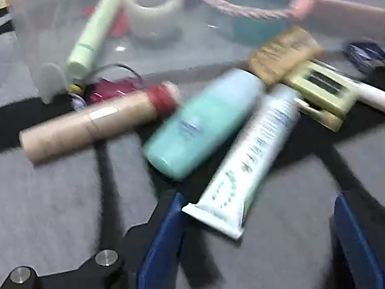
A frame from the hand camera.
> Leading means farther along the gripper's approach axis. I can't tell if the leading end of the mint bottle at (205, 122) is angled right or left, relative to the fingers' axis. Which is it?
Right
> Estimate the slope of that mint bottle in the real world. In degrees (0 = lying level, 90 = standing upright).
3°
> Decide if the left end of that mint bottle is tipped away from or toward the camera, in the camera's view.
Toward
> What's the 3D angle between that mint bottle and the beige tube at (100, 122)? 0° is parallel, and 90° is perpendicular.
24°
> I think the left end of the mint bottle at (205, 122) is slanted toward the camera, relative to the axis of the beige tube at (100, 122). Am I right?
Yes
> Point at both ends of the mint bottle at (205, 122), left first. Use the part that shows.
(155, 170) and (256, 74)
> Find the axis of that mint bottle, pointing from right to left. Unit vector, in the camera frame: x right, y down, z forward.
(-0.66, 0.64, -0.39)
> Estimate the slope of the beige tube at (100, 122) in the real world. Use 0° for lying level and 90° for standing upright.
1°
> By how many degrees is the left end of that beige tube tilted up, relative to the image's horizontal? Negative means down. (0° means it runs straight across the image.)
-21
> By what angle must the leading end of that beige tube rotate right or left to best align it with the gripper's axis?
Turn it 59° left
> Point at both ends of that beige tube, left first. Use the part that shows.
(23, 153) and (179, 93)
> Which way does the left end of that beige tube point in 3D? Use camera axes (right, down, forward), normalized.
(-0.90, 0.37, -0.22)
